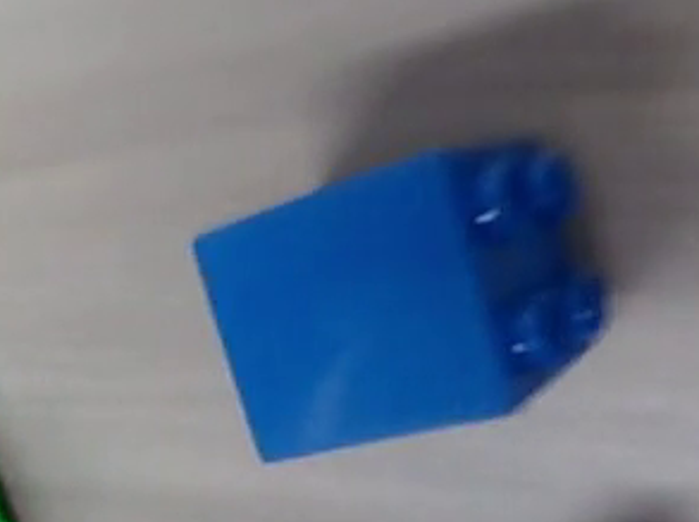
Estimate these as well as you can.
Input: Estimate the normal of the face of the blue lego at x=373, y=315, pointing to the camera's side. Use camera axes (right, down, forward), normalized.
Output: x=-0.50, y=0.17, z=-0.85
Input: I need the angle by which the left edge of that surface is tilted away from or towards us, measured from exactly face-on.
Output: Away from us by 29°
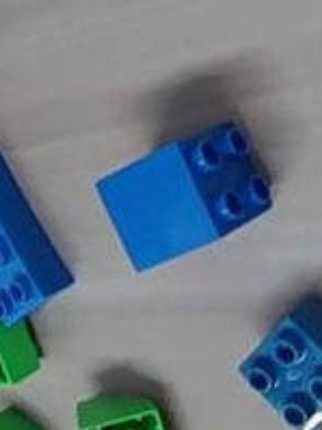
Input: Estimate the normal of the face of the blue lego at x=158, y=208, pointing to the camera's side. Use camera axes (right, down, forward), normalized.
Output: x=-0.59, y=0.30, z=-0.75
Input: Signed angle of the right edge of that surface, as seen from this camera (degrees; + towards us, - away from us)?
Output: 38
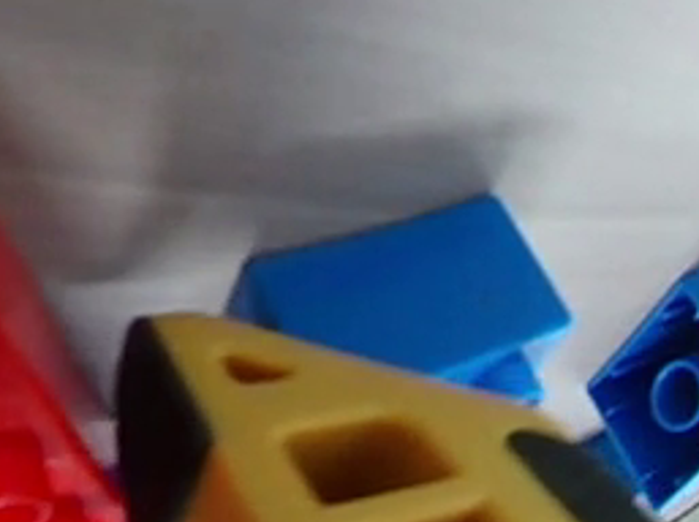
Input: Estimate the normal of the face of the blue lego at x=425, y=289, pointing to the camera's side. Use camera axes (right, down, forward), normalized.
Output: x=0.28, y=-0.57, z=-0.77
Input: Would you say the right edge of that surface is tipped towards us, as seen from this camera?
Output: No
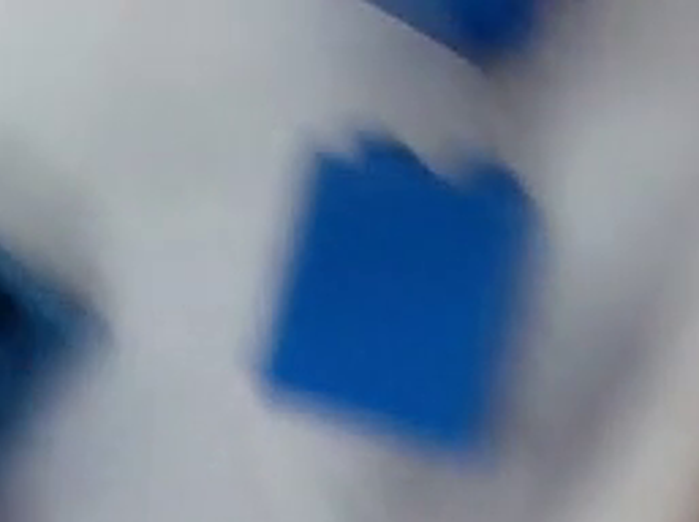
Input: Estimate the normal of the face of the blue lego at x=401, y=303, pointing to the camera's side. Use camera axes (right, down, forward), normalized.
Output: x=-0.26, y=-0.19, z=-0.95
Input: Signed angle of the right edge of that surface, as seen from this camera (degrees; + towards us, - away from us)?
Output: 13
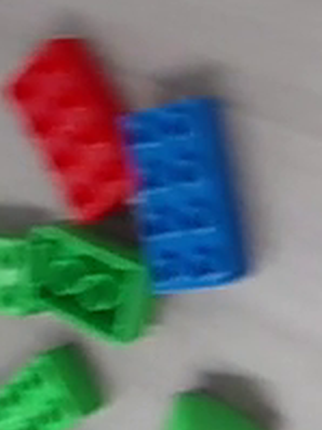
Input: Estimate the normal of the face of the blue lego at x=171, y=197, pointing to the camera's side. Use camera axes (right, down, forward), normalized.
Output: x=-0.52, y=0.12, z=-0.85
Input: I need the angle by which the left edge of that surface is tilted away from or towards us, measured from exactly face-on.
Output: Away from us by 31°
